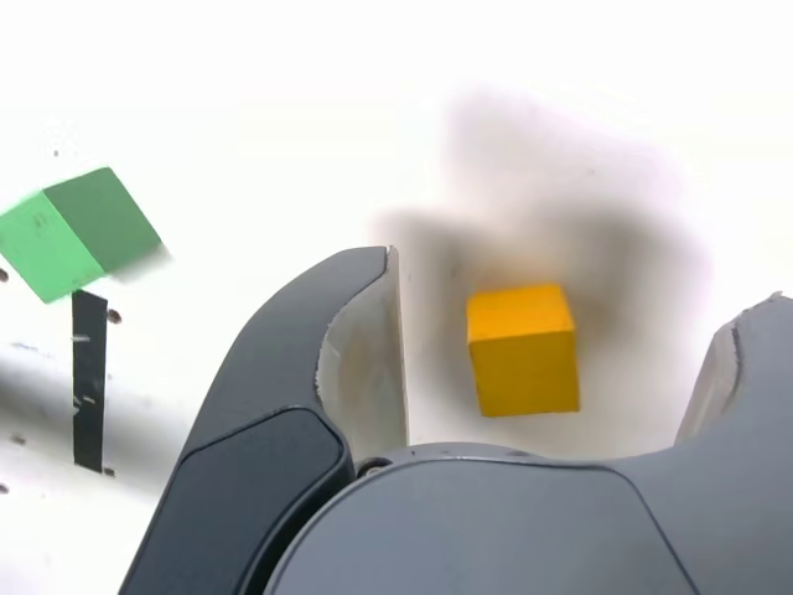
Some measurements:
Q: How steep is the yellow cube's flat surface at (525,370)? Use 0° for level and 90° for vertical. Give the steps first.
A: Normal (right, down, forward): x=-0.19, y=0.40, z=-0.90
Up: x=-0.14, y=0.47, z=-0.87
Result: 5 deg
